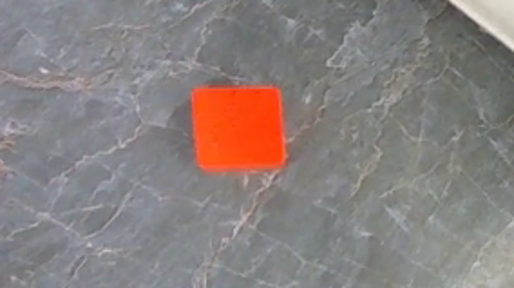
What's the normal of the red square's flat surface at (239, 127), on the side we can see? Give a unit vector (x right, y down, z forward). [-0.04, -0.07, -1.00]
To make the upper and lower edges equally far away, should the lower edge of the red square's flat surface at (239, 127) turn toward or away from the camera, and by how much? Turn it 5° away from the camera
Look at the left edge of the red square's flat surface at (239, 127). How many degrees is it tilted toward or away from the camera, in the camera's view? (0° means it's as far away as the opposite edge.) 3° away
